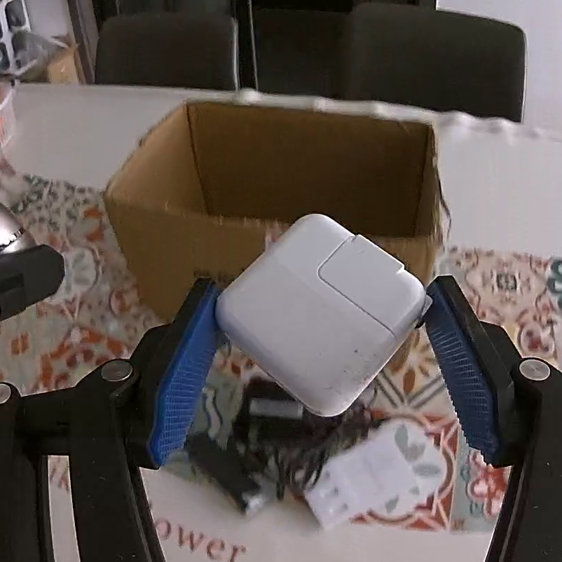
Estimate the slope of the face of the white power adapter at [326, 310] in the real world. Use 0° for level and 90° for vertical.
22°
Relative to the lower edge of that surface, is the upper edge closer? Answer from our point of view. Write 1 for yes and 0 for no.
0
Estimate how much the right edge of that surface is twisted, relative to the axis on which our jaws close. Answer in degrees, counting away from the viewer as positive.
3
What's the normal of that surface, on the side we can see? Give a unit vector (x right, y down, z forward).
(-0.04, -0.30, -0.95)
